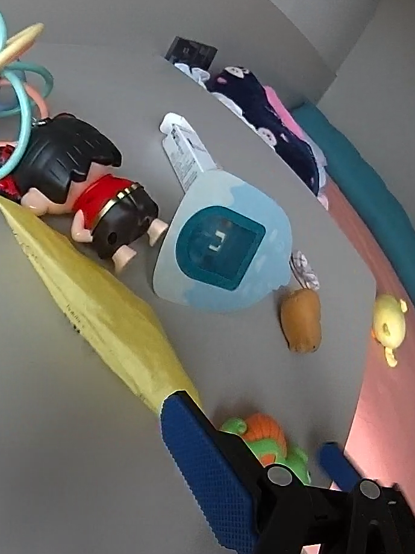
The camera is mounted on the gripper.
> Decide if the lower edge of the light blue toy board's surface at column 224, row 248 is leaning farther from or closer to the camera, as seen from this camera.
farther from the camera
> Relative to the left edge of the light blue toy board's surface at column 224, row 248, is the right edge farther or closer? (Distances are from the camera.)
farther
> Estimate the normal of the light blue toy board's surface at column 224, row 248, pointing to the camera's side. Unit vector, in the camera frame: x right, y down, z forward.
(0.48, 0.49, -0.72)
